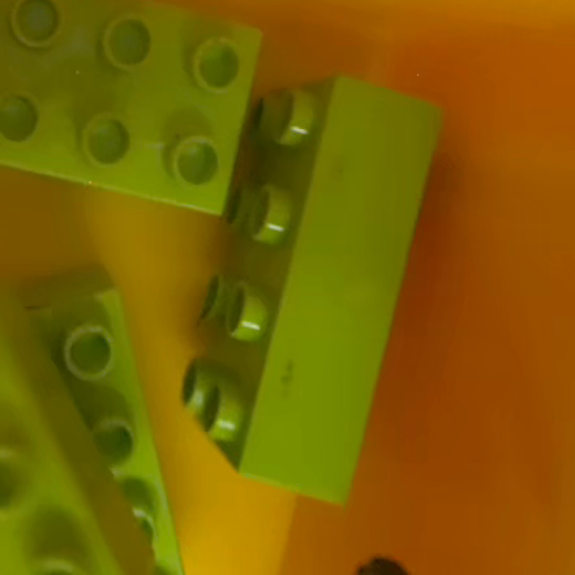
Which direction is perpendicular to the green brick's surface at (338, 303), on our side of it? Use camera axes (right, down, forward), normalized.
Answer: [0.36, 0.20, -0.91]
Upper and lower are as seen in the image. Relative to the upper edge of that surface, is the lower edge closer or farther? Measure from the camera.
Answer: farther
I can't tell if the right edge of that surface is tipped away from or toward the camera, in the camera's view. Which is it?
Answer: away
